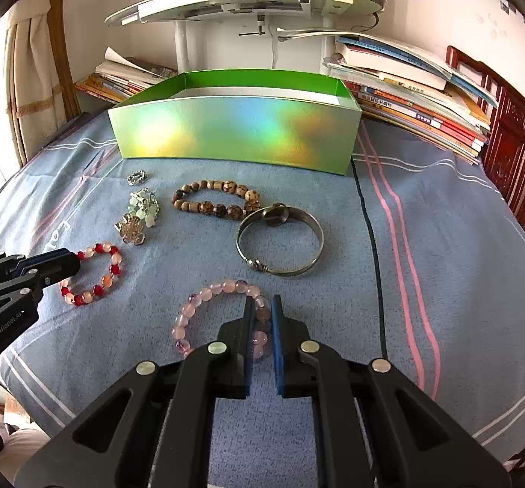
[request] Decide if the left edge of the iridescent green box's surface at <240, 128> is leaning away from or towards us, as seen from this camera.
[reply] Away.
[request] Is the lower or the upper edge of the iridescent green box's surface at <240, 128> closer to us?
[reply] Upper.
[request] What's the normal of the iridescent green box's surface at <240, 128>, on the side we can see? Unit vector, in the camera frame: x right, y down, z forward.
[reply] (-0.19, 0.77, -0.61)
